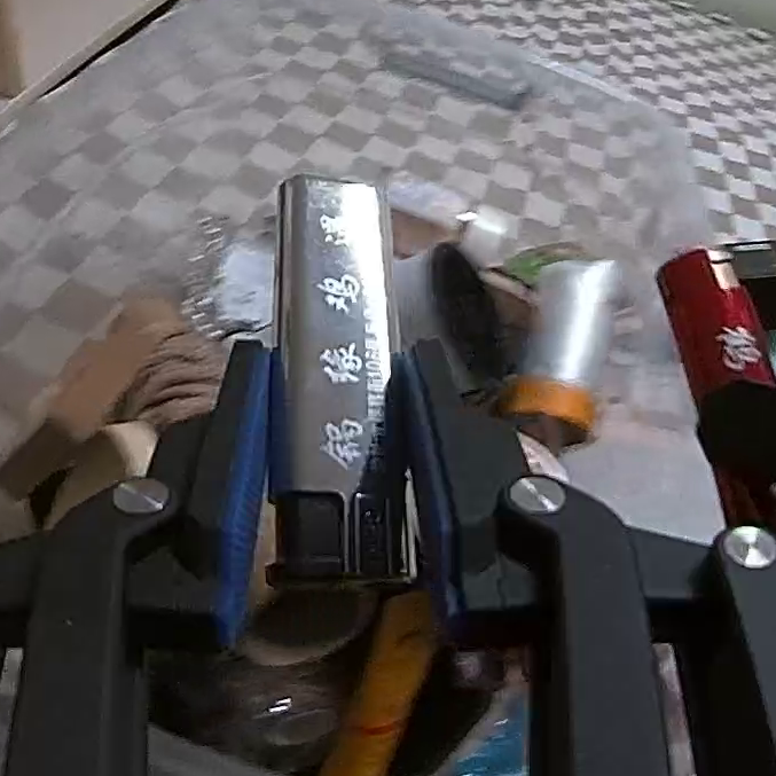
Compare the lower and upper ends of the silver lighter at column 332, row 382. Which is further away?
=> the upper end
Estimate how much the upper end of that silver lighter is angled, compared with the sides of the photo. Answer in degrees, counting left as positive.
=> 0
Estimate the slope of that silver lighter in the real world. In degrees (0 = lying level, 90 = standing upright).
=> 13 degrees
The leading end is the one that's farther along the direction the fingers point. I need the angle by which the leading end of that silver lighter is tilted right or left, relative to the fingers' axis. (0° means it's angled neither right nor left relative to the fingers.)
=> right by 1 degree
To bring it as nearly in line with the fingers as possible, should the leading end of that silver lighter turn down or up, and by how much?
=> turn it down by 36 degrees
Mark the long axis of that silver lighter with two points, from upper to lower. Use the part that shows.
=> column 333, row 173 and column 331, row 589
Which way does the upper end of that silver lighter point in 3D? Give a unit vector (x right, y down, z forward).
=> x=-0.04, y=-0.93, z=0.37
